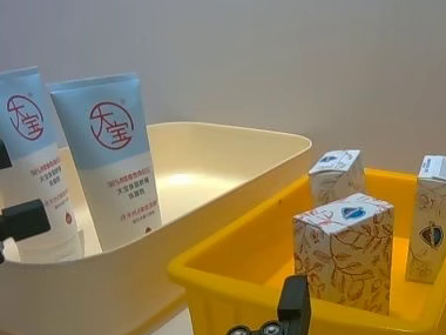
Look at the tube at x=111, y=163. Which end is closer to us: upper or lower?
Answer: upper
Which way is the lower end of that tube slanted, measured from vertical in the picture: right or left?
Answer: right
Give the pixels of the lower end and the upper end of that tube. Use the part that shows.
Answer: x=133, y=244 and x=89, y=76
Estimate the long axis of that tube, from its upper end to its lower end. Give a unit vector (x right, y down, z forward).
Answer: (0.10, 0.90, 0.43)
